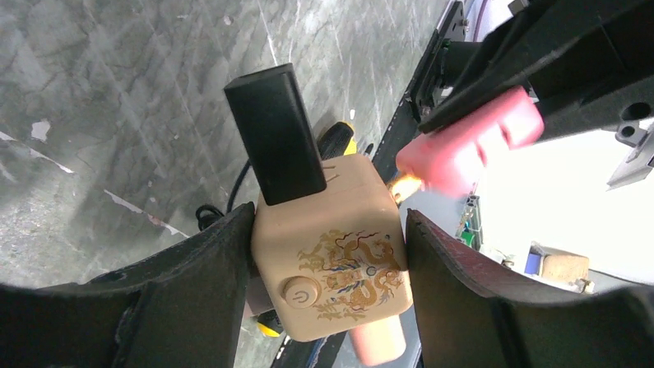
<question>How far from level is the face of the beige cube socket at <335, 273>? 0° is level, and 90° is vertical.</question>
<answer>53°</answer>
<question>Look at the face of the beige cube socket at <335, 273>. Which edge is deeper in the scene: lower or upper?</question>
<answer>lower</answer>
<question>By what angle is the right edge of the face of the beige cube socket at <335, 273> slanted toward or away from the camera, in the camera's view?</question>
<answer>3° away</answer>
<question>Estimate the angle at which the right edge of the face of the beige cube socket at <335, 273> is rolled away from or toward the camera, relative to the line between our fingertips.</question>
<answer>5° away</answer>
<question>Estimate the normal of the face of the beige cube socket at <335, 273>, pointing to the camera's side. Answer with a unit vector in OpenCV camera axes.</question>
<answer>(0.02, 0.41, -0.91)</answer>
